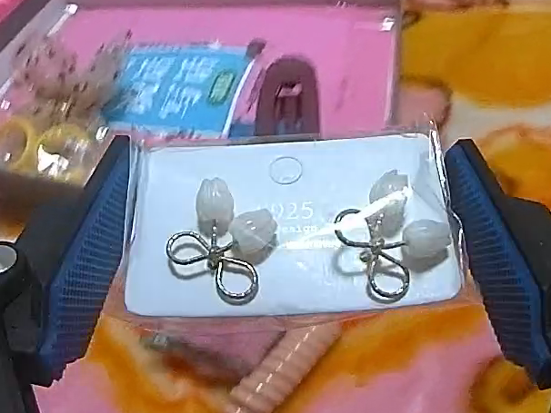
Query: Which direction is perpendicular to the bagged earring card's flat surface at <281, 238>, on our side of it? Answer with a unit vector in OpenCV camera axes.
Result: [-0.07, -0.37, -0.93]
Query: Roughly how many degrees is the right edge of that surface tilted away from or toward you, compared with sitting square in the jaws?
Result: 3° toward
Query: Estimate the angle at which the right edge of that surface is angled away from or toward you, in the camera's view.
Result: 4° toward
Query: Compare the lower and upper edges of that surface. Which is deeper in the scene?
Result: Upper
